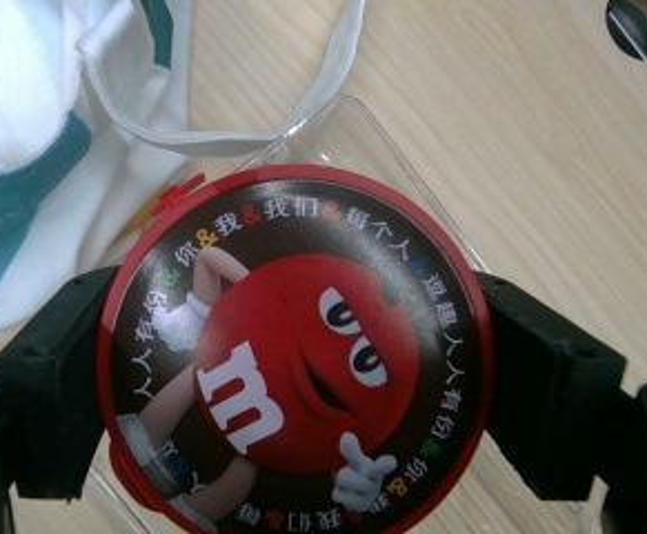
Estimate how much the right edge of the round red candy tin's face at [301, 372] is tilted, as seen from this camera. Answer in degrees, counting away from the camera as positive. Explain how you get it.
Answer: Normal (right, down, forward): (0.17, 0.04, -0.99)
Result: 7
